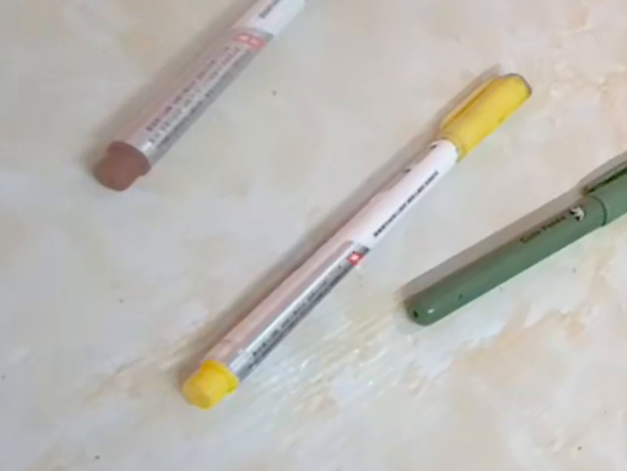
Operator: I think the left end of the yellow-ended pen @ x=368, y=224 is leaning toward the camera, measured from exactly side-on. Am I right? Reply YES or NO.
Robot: YES
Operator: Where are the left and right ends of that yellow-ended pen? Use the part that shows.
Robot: x=189, y=400 and x=519, y=76
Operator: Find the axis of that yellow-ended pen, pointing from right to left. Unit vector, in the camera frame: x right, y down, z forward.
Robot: (-0.62, 0.61, -0.48)
